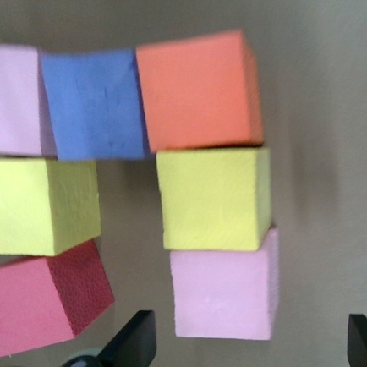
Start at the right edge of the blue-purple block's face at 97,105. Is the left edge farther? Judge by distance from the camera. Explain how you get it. Normal (right, down, forward): (-0.38, 0.10, -0.92)
Result: yes
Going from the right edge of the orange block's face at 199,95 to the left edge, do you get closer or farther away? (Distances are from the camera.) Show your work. Normal (right, down, forward): (-0.37, 0.11, -0.92)
Result: farther away
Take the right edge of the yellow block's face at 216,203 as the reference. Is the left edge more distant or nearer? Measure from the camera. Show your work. Normal (right, down, forward): (-0.38, 0.12, -0.92)
Result: more distant
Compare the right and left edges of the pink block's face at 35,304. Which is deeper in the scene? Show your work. Normal (right, down, forward): (-0.26, 0.09, -0.96)
Result: the left edge
